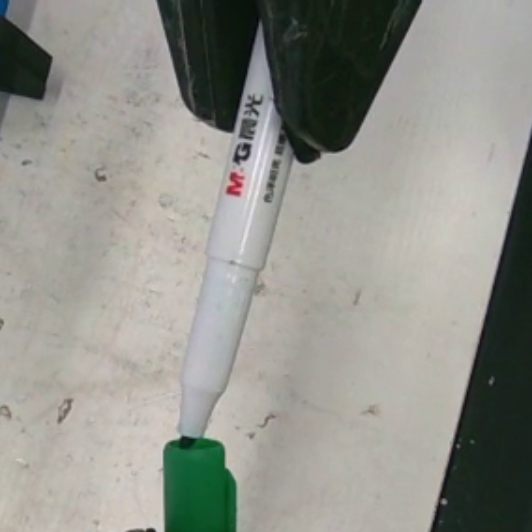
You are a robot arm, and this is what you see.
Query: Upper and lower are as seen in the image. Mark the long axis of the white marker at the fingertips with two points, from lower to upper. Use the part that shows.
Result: column 192, row 438 and column 284, row 38
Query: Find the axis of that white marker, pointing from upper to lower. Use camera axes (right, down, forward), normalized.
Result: x=-0.23, y=0.97, z=0.08
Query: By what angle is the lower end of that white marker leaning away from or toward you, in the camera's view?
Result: 4° away
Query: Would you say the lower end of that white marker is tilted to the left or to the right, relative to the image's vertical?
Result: Left
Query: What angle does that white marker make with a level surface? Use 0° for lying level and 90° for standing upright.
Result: 30°
